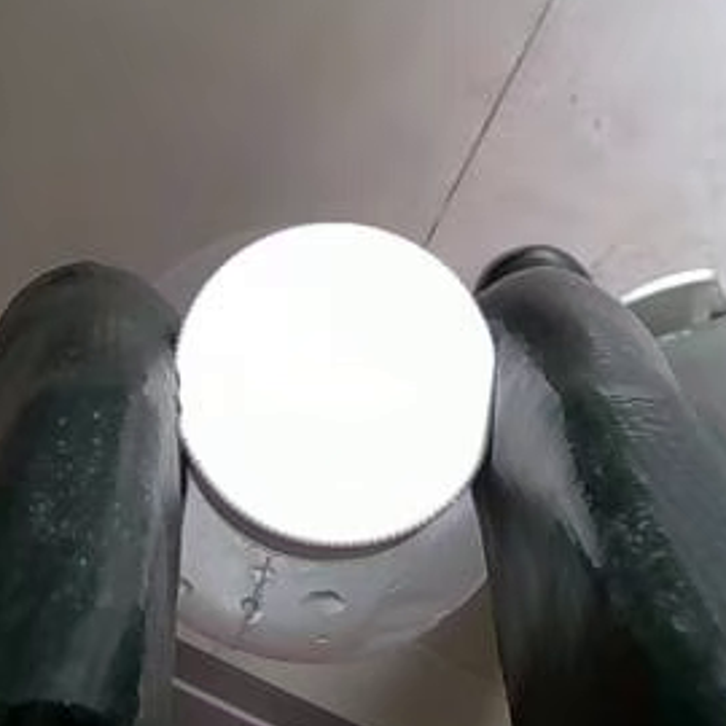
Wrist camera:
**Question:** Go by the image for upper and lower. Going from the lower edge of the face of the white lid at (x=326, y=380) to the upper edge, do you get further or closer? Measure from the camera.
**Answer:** Further

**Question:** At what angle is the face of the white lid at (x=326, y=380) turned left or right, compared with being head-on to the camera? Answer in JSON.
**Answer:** {"direction": "right", "degrees": 4}

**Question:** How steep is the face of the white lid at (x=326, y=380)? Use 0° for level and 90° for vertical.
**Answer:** 37 deg

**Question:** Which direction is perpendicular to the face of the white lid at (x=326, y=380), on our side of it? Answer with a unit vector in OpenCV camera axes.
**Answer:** [0.09, -0.36, -0.93]

